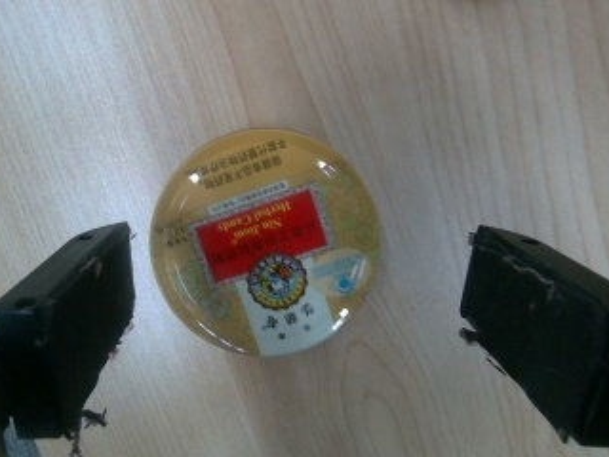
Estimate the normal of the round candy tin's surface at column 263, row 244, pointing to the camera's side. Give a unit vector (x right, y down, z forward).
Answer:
x=0.13, y=0.13, z=-0.98
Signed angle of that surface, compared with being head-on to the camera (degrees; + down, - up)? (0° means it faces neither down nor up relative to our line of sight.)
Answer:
10
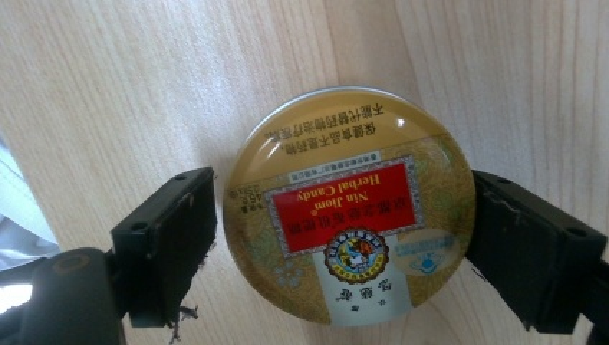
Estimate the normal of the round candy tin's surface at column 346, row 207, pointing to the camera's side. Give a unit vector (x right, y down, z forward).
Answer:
x=-0.03, y=0.26, z=-0.97
